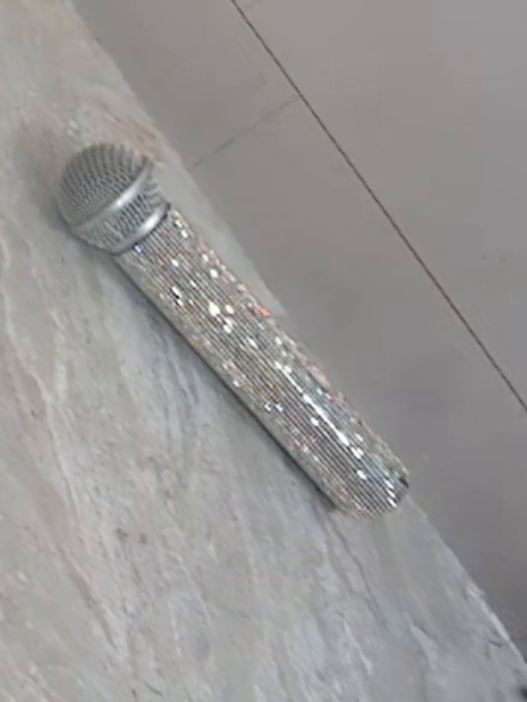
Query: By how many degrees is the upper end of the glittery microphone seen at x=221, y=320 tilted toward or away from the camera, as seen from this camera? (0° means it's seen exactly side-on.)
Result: Toward by 26°.
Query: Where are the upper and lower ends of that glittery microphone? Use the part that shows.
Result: x=76, y=154 and x=388, y=510
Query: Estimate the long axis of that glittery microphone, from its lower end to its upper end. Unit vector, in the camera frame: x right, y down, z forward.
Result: [-0.56, -0.68, -0.46]
